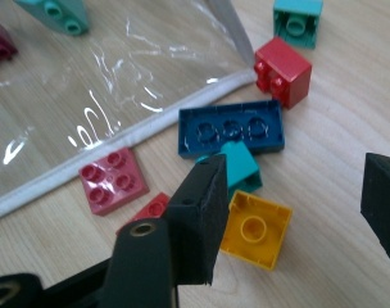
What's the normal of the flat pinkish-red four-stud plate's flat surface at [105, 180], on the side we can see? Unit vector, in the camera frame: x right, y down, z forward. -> (-0.21, -0.38, -0.90)
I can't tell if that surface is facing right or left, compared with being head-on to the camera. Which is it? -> left
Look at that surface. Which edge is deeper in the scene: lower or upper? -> upper
